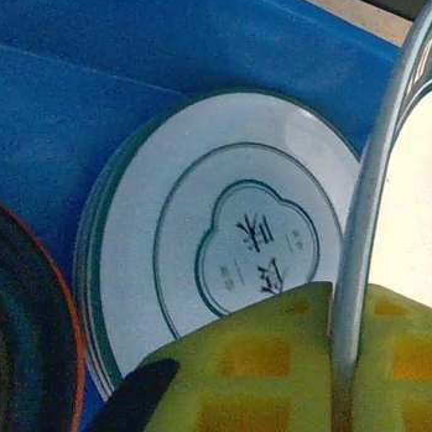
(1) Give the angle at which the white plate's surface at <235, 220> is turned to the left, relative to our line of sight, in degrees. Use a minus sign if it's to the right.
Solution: -34
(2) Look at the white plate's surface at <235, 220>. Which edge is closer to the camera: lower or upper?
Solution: The lower edge
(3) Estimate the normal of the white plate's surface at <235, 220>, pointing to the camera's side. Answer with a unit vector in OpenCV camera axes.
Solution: (0.53, -0.14, -0.84)
